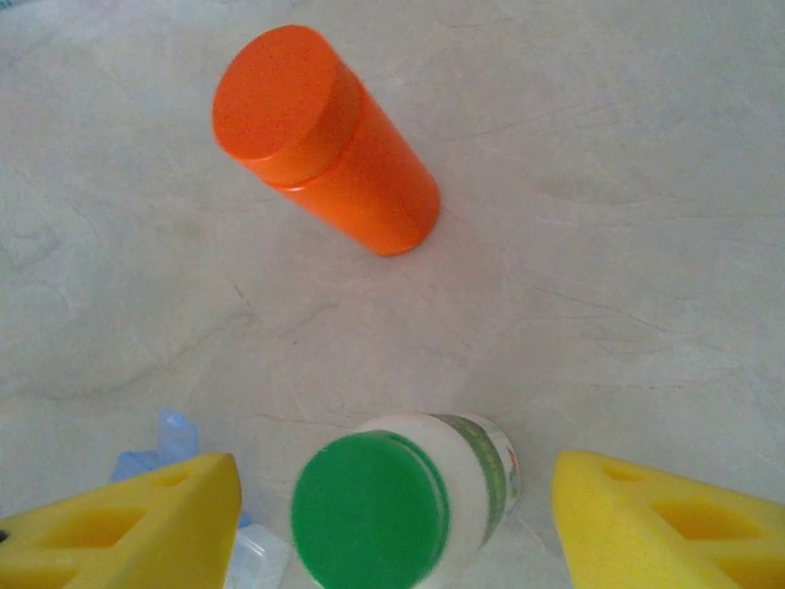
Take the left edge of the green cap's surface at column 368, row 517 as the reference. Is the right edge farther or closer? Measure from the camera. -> Closer
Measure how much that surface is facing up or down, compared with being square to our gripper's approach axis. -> 39° up
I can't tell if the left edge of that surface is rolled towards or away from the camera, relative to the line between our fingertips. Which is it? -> Away from the camera
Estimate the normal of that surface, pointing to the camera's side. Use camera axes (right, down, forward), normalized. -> x=-0.40, y=-0.20, z=-0.89
